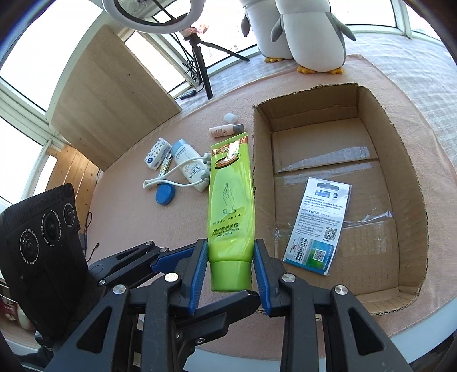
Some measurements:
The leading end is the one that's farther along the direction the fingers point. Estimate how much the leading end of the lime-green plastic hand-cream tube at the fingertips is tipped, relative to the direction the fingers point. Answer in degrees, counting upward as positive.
45
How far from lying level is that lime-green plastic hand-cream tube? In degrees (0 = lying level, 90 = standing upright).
4 degrees.
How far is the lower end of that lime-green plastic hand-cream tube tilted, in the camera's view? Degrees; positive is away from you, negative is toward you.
-32
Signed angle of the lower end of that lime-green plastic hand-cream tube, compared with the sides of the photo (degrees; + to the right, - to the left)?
0
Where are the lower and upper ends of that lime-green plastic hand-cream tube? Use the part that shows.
(x=231, y=292) and (x=230, y=132)
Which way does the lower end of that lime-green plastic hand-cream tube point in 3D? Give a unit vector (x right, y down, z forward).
x=0.00, y=0.83, z=-0.56
